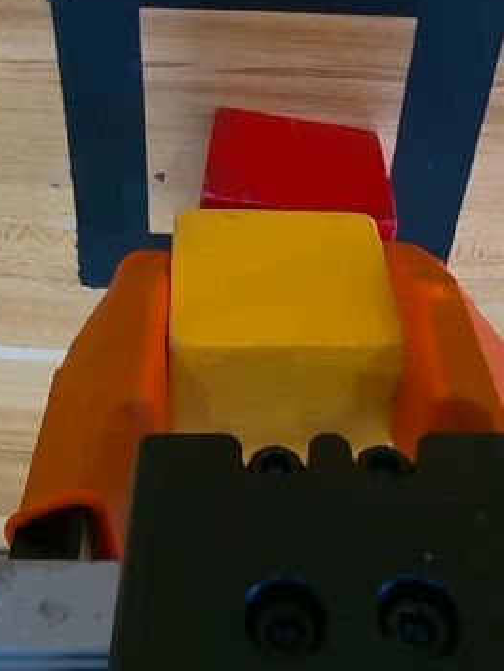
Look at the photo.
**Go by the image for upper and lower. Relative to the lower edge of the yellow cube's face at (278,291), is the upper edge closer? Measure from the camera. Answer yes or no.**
no

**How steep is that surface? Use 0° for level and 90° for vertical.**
81°

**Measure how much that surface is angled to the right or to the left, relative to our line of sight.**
5° right

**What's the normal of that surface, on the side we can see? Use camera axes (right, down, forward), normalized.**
[0.05, -0.61, -0.79]

